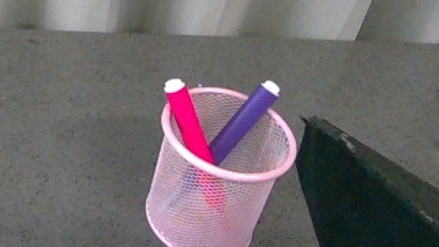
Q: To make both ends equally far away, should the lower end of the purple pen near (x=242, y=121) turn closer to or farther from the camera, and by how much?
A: Turn it closer to the camera by 39 degrees
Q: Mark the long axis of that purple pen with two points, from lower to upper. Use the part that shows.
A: (x=209, y=159) and (x=275, y=83)
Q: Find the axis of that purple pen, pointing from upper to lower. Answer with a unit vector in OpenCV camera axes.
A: [-0.48, 0.59, 0.65]
